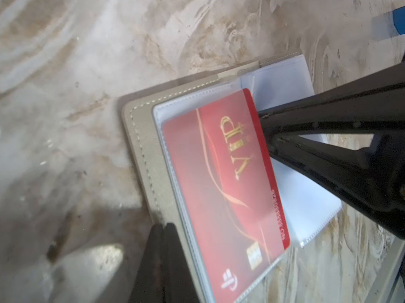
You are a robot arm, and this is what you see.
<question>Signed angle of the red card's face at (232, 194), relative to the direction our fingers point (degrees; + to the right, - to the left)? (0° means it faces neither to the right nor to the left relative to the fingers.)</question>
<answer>29</answer>
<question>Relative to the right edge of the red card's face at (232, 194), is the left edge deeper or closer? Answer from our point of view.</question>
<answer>Closer</answer>
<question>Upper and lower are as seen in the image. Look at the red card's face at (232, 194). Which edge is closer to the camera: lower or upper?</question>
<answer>The upper edge</answer>
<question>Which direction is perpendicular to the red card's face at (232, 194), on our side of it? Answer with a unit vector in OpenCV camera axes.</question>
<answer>(0.58, 0.07, -0.81)</answer>
